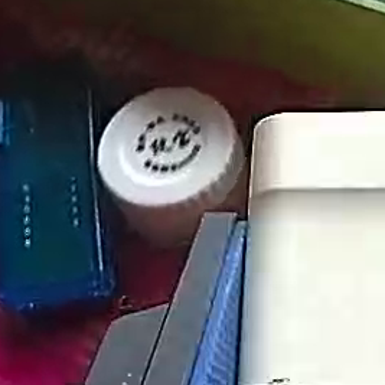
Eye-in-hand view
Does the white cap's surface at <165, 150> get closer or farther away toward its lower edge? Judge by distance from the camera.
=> closer
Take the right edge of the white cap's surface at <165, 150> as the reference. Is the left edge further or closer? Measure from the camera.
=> further
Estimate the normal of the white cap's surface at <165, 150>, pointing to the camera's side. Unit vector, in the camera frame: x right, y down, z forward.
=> (-0.24, -0.52, -0.82)
